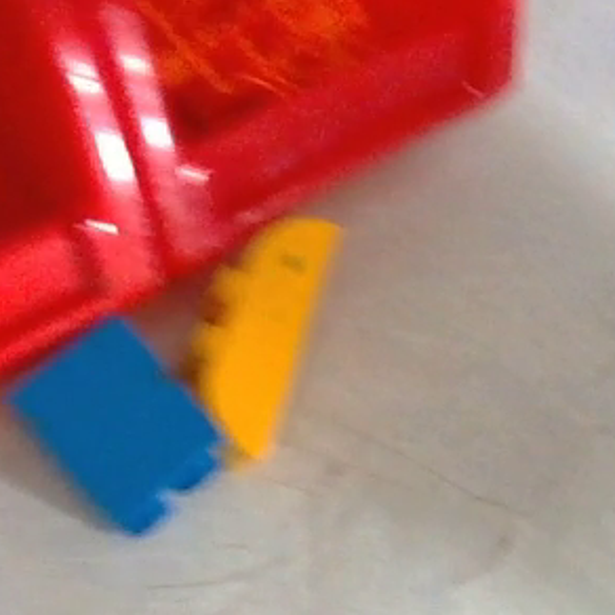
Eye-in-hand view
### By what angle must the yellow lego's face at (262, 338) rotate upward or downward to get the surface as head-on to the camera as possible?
Turn it 15 degrees down

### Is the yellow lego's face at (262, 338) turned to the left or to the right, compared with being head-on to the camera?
Right

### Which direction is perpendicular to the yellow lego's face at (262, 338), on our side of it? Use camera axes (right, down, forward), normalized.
(0.31, -0.28, -0.91)

